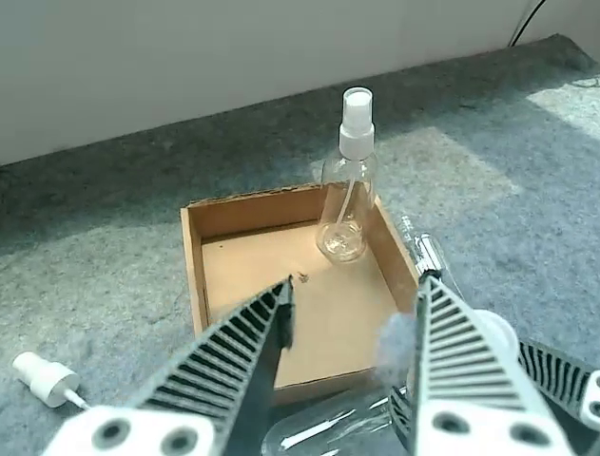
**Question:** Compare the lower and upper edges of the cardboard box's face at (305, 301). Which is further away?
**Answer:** the upper edge

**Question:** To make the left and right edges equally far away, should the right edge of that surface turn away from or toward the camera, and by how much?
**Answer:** turn it 3° toward the camera

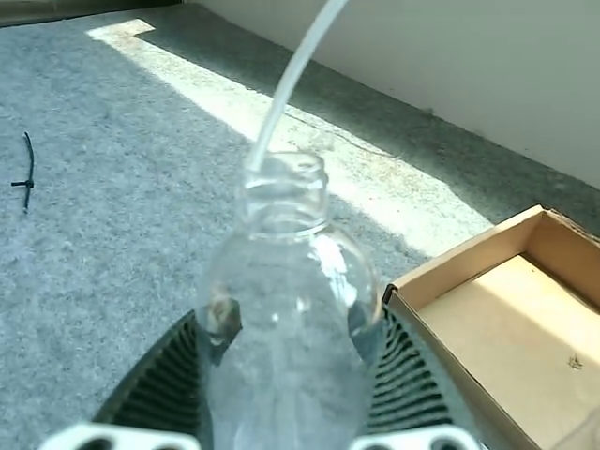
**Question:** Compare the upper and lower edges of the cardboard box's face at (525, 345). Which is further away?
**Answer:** the upper edge

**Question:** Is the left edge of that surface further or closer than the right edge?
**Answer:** closer

